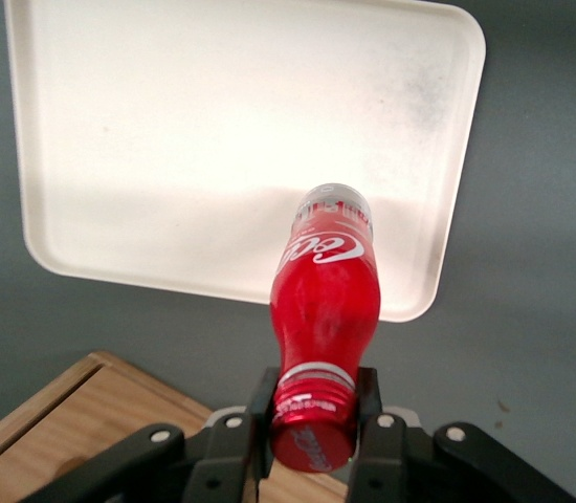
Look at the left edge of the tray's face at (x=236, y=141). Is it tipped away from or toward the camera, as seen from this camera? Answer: away
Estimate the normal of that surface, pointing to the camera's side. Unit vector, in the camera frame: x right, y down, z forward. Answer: (-0.15, 0.27, -0.95)
